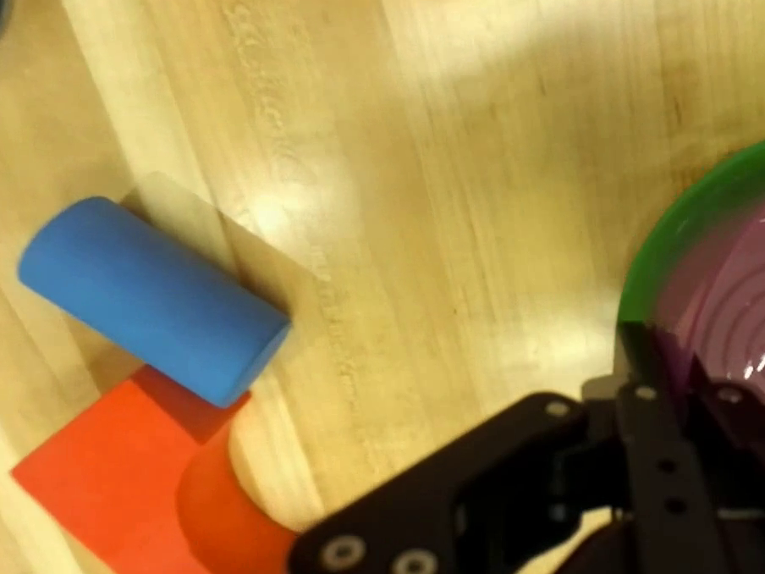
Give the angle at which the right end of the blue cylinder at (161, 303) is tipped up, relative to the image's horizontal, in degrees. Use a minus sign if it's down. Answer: -33
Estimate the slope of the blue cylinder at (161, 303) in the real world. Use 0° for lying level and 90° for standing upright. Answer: 2 degrees
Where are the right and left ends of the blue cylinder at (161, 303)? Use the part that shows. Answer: (263, 368) and (43, 227)
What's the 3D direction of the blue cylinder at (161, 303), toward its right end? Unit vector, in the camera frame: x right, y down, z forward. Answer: x=0.81, y=0.58, z=-0.03
